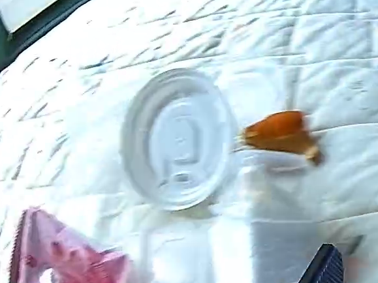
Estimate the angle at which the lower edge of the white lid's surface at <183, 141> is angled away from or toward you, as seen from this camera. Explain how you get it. Normal (right, down, forward): [-0.51, -0.10, -0.86]
Result: 7 degrees toward me.
